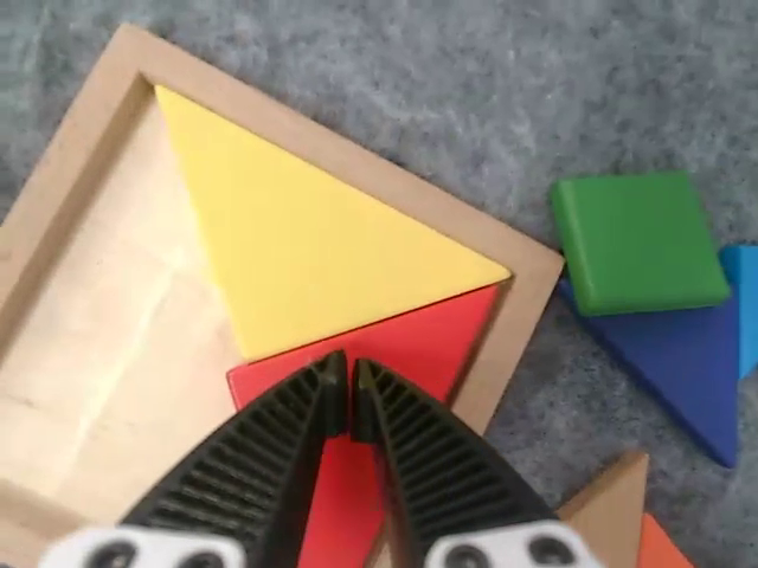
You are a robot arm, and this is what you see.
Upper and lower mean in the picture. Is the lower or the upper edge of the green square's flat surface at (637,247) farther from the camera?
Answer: upper
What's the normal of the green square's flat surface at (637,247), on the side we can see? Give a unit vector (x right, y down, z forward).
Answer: x=0.05, y=-0.32, z=-0.95
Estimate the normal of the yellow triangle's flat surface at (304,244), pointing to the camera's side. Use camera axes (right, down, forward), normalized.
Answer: x=0.07, y=-0.04, z=-1.00
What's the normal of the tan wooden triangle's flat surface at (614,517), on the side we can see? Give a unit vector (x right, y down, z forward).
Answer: x=0.05, y=0.01, z=-1.00
